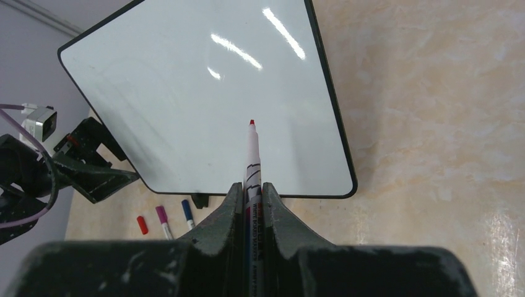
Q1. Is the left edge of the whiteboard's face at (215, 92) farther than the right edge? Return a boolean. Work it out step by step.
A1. Normal (right, down, forward): (-0.40, 0.57, -0.72)
Result: true

